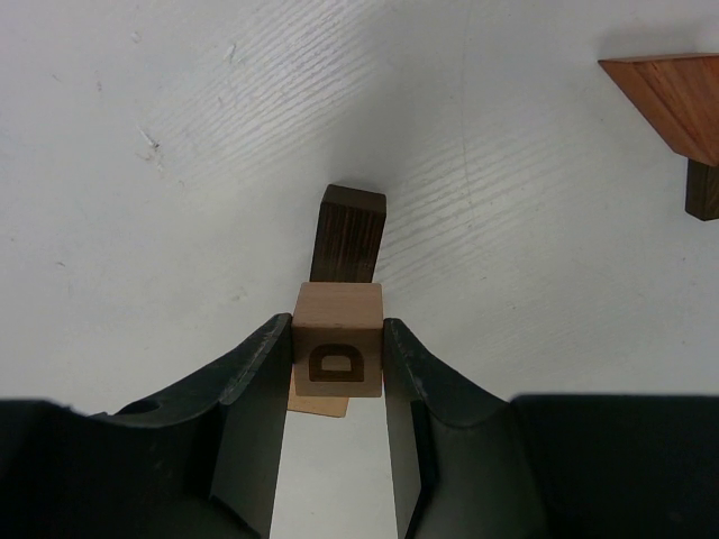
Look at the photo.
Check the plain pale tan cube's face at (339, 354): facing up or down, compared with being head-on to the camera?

down

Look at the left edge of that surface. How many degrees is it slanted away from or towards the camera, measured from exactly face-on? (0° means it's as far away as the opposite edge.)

away by 5 deg

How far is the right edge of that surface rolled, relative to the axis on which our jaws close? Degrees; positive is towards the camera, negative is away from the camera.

2

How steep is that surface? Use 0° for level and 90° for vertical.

2 deg

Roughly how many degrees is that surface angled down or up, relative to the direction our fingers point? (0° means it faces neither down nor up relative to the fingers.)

up by 25 deg

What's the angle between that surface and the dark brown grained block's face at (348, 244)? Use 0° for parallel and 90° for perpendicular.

1 deg

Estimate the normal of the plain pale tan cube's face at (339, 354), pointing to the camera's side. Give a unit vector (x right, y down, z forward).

[-0.03, 0.42, -0.91]

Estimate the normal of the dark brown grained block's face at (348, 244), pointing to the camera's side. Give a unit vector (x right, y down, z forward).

[-0.03, 0.43, -0.90]

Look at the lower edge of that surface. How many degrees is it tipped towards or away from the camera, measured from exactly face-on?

away by 22 deg

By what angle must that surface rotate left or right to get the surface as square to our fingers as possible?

turn it right by 2 deg

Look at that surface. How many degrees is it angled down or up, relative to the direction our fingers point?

up by 24 deg

